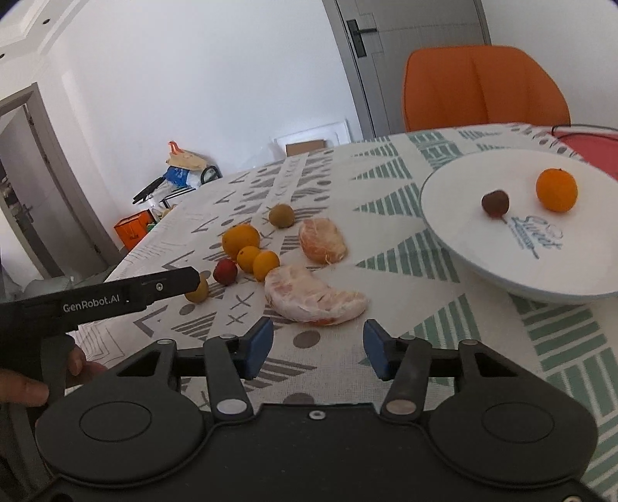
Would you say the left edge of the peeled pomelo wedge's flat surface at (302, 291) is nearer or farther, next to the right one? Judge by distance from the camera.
Farther
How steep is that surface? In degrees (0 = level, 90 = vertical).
9°
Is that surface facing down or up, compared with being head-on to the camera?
Up
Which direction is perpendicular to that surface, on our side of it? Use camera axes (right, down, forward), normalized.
[-0.17, -0.84, -0.51]
